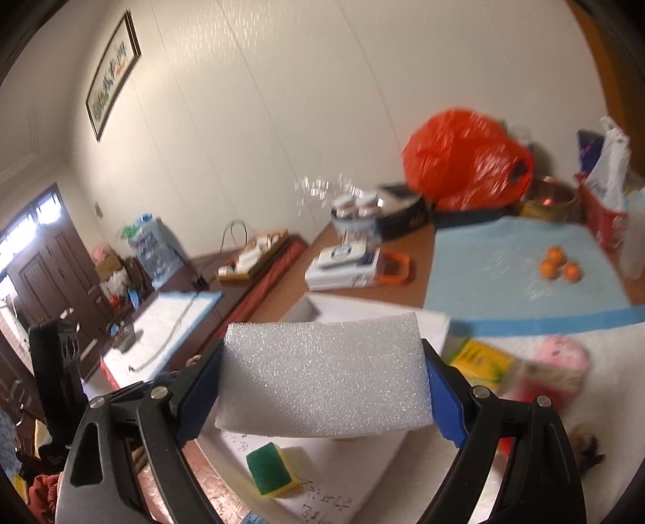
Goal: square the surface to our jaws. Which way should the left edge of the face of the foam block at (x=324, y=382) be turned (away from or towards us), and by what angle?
Turn it 5° towards us
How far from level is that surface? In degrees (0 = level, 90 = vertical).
28°
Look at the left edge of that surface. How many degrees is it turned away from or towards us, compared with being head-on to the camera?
4° away
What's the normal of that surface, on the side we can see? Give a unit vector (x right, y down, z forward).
x=-0.08, y=-0.58, z=-0.81
